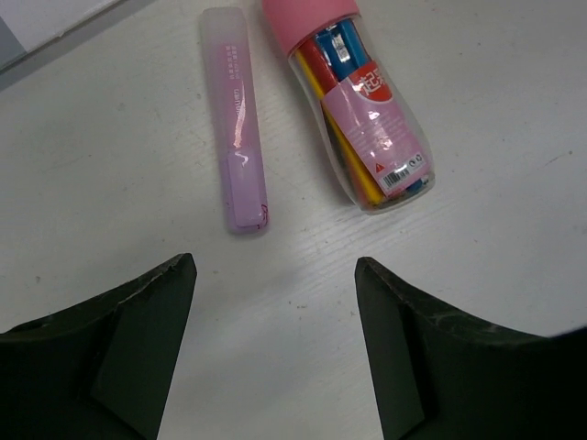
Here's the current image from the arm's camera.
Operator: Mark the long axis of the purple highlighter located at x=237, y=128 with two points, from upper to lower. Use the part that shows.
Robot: x=221, y=7 and x=251, y=232
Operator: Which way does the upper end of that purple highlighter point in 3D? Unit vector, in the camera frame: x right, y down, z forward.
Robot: (-0.13, -0.99, -0.02)
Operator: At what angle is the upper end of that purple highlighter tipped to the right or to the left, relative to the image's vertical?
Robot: 8° left
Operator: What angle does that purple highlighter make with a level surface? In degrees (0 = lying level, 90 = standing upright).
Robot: 6°
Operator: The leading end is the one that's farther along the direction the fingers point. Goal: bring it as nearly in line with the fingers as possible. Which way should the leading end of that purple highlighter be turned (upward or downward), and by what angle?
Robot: turn it 41° down
